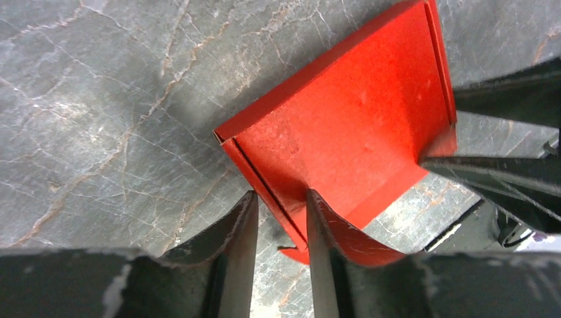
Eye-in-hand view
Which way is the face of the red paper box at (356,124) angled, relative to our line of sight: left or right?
right
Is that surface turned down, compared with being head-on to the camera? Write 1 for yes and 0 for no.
1
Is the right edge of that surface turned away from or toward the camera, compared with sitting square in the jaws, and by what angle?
24 degrees away from the camera
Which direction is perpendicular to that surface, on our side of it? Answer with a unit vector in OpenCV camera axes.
[0.40, 0.32, -0.86]
